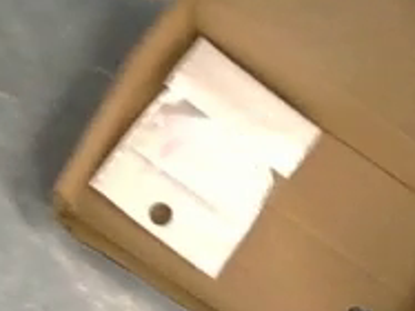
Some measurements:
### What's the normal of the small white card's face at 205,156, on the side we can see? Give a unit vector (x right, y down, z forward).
x=0.32, y=0.00, z=-0.95

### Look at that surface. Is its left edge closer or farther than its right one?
closer

